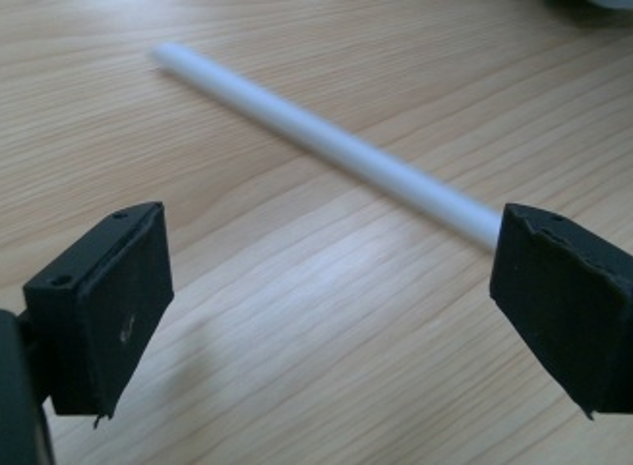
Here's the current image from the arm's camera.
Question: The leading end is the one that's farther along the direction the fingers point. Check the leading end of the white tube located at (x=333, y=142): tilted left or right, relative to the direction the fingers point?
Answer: left

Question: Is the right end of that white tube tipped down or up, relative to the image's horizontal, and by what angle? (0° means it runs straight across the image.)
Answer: 28 degrees down

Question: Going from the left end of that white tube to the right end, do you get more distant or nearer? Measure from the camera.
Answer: nearer

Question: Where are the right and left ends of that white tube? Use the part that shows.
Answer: (x=503, y=234) and (x=155, y=47)

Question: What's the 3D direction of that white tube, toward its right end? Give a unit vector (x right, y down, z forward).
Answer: [0.86, 0.50, -0.14]

